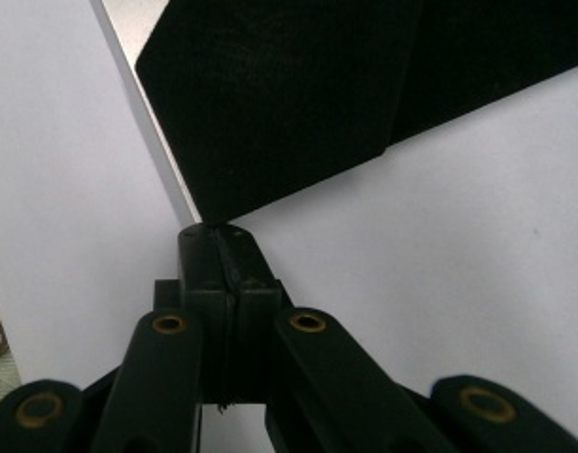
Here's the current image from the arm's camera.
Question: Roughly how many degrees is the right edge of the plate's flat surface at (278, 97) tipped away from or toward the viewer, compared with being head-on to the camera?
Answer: 6° away from the viewer

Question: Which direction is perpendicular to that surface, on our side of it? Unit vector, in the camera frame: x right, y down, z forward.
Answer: x=0.13, y=-0.01, z=-0.99

